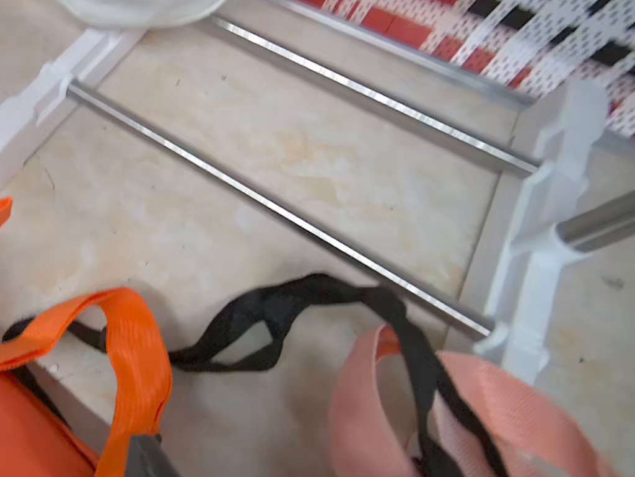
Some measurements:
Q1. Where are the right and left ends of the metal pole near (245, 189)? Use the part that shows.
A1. (490, 333) and (68, 85)

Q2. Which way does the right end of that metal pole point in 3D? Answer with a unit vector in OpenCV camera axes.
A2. [0.83, 0.55, 0.14]

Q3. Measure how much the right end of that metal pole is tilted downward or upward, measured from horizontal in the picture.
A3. down by 31 degrees

